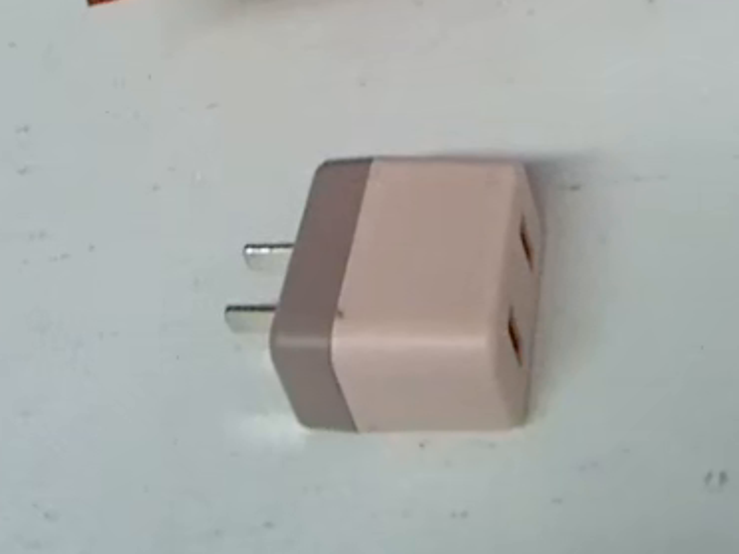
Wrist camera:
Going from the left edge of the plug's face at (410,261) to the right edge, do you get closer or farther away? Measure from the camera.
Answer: closer
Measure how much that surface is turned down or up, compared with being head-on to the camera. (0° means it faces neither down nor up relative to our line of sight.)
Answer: up by 37 degrees
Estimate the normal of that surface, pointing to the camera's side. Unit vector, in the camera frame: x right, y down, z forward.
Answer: x=-0.27, y=-0.57, z=-0.78
